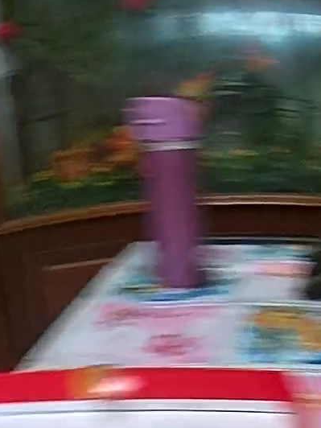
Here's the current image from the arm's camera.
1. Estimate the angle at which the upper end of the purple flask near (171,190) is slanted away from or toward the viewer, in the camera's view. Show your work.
Ends: upper (161,94); lower (181,288)
Axis, lower to upper (right, down, forward): [-0.12, -0.98, -0.17]
Result: 7 deg toward.
